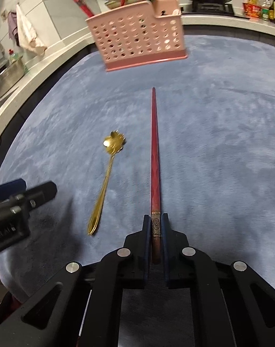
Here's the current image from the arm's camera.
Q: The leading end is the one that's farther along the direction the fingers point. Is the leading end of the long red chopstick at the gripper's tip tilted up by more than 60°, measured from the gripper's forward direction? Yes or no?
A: No
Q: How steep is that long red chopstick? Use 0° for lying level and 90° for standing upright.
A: 6°
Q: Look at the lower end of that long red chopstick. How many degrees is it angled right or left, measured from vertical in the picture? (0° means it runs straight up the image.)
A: 1° right
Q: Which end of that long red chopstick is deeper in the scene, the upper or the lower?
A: Upper
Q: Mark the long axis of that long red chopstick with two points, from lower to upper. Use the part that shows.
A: (x=156, y=263) and (x=153, y=87)
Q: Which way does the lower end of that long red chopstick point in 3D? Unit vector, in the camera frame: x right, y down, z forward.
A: x=-0.05, y=0.82, z=-0.58
